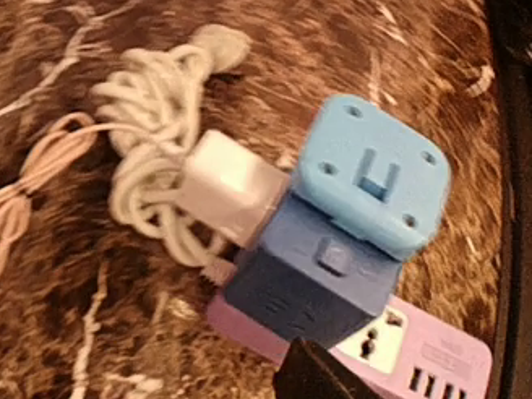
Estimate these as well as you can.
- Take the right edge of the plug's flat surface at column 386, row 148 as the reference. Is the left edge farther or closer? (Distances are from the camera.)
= Closer
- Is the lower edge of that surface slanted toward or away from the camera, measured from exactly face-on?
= Toward
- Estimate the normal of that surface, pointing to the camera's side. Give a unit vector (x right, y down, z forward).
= x=0.30, y=-0.49, z=-0.82
